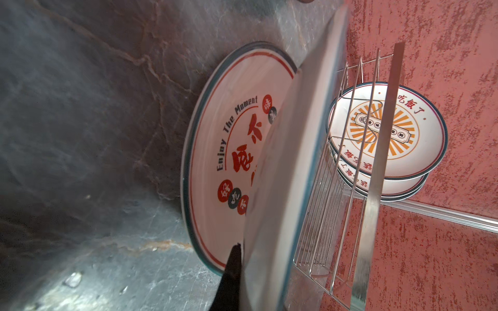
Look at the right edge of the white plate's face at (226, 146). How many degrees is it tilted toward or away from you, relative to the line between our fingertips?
Away by 53°
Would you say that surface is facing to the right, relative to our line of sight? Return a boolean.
True
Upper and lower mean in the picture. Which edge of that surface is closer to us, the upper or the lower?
Upper
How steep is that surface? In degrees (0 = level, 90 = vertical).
3°
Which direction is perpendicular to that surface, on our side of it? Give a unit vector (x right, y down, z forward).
(0.81, 0.15, -0.56)
